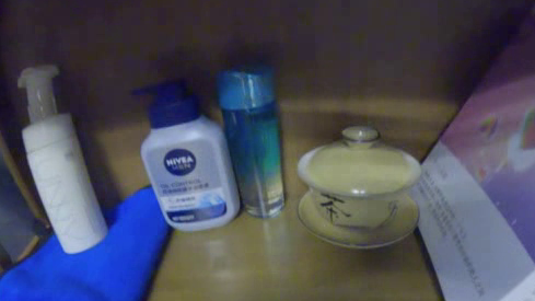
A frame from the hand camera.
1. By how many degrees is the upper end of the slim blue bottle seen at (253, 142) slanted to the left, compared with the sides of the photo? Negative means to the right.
8
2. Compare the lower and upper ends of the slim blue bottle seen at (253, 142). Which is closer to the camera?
Upper
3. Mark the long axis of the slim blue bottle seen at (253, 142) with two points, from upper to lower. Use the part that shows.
(244, 68) and (264, 217)
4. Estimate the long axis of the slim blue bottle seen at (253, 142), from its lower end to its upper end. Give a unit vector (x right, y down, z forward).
(-0.10, -0.89, -0.44)
